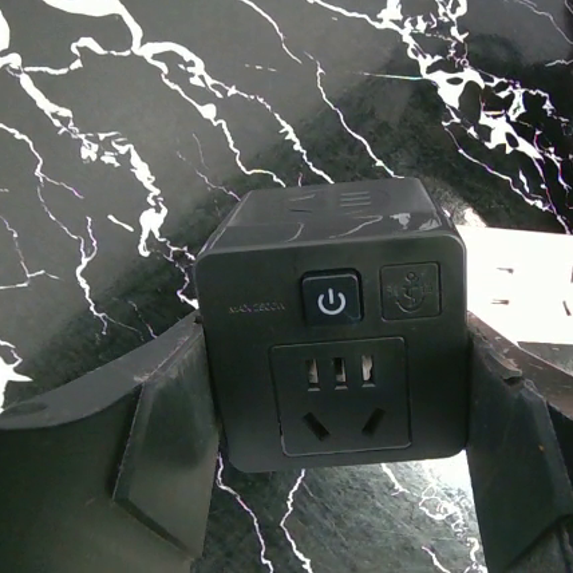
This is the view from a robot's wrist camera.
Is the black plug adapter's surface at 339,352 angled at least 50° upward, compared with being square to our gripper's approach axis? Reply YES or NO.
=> NO
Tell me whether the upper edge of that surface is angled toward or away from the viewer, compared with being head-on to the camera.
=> toward
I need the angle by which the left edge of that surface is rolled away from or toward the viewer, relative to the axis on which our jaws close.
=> 0°
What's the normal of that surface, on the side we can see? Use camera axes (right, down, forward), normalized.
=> [-0.12, 0.32, -0.94]
